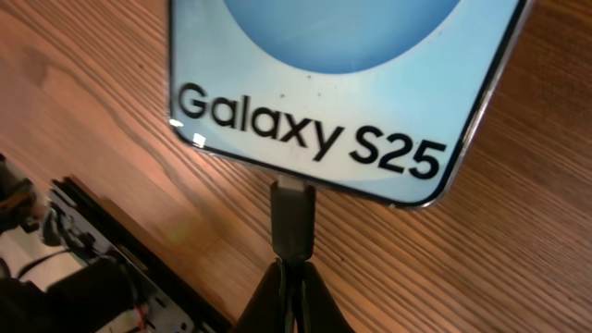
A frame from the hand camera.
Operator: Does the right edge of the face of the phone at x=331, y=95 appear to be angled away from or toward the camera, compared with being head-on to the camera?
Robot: Toward the camera
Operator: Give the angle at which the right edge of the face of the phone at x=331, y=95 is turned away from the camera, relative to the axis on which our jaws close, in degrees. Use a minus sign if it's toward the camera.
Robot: -15
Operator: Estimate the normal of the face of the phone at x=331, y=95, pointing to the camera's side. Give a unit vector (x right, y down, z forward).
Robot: (-0.26, 0.34, -0.90)
